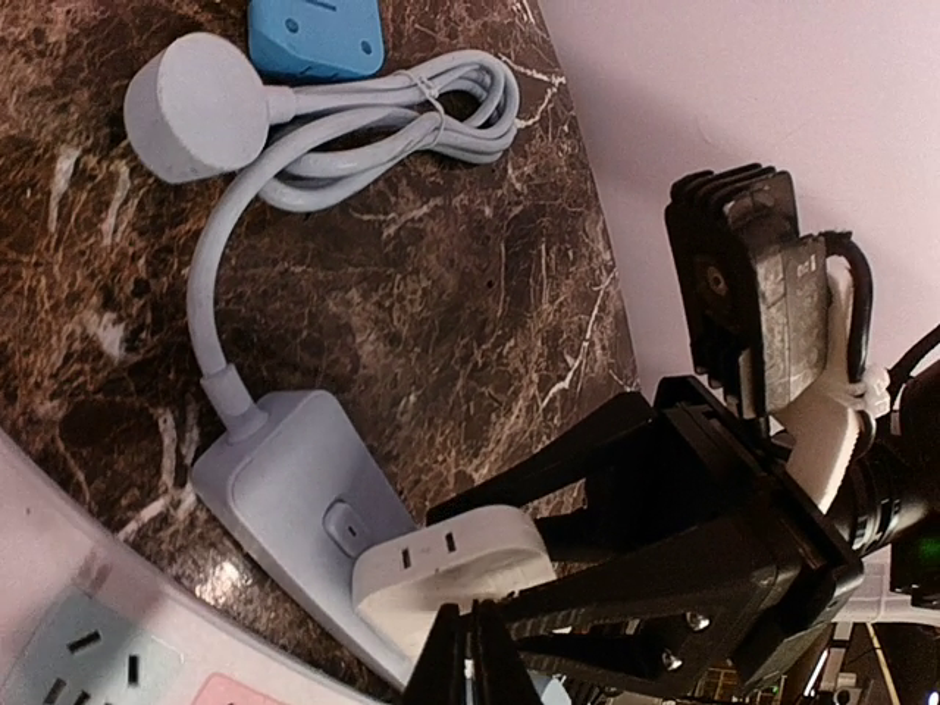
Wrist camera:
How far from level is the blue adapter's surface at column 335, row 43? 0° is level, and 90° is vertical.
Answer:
0°
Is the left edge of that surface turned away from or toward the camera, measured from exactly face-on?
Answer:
toward
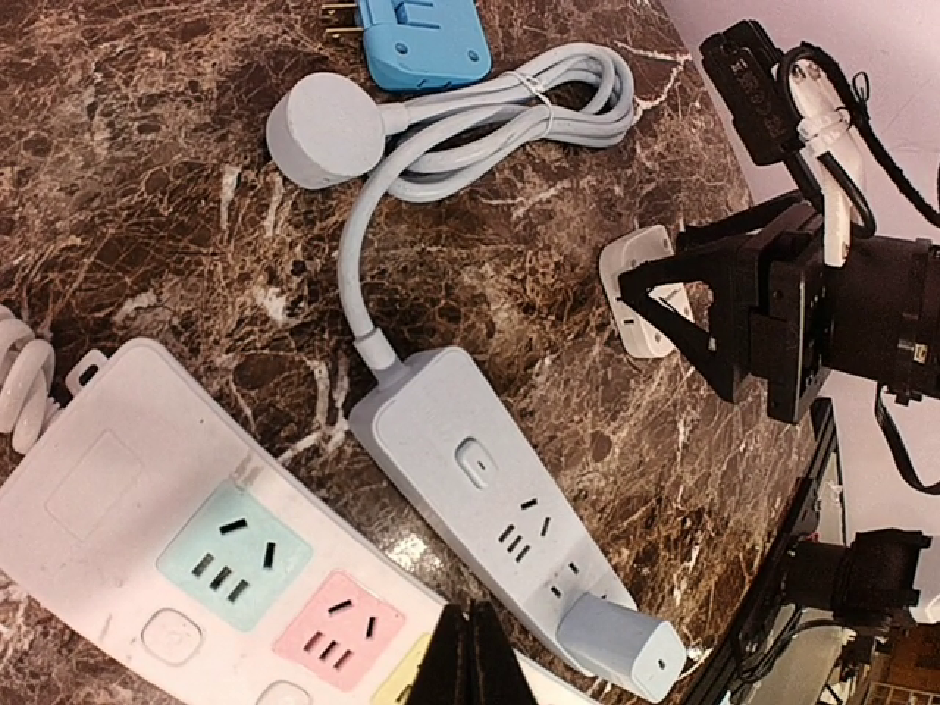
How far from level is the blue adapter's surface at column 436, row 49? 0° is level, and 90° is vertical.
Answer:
0°
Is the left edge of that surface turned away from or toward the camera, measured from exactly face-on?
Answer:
toward
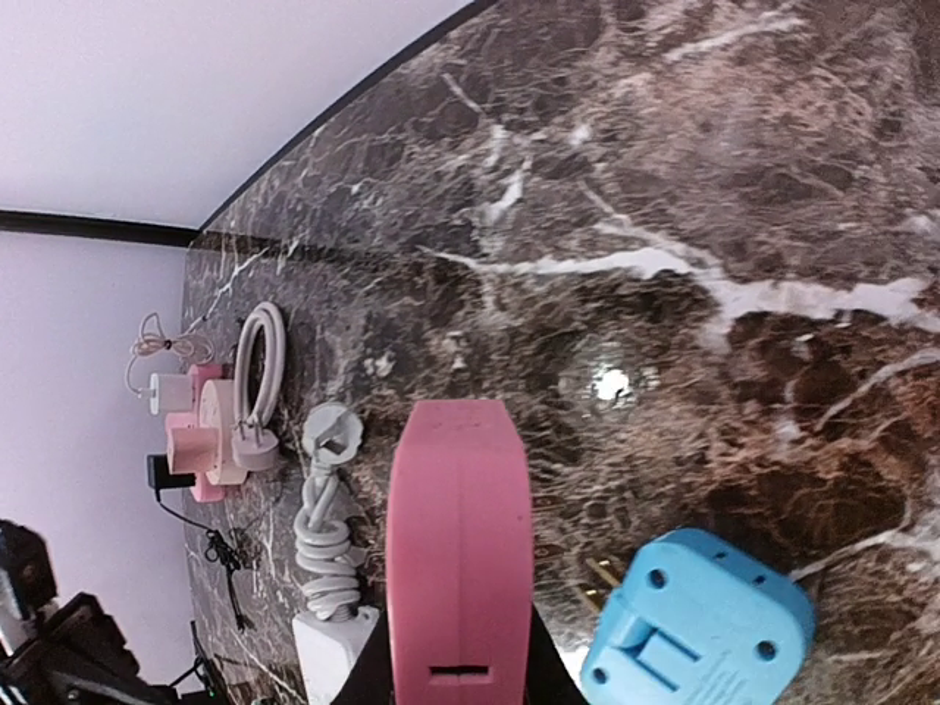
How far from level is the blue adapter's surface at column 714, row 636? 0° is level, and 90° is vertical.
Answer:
1°
